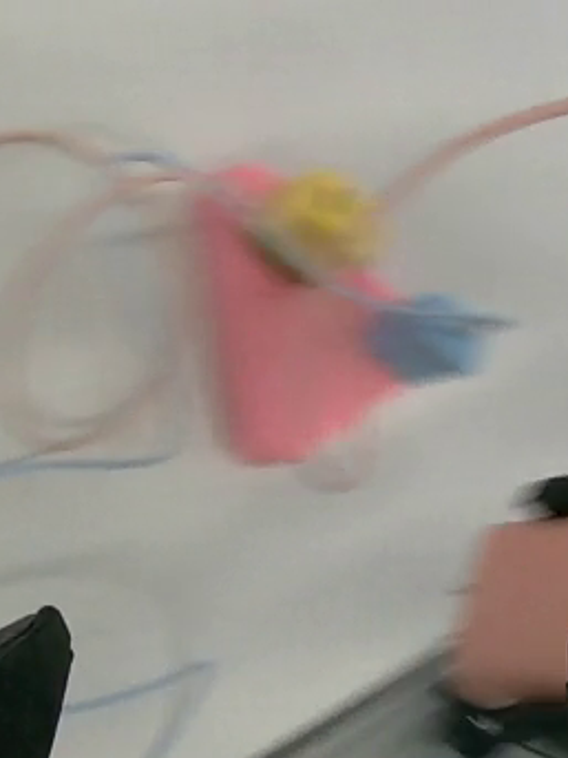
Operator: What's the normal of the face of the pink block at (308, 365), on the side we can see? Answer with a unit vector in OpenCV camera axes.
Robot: (0.67, -0.17, -0.72)
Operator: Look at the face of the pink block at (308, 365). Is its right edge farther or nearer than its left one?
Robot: farther
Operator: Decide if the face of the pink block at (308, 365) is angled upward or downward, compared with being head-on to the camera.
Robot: up
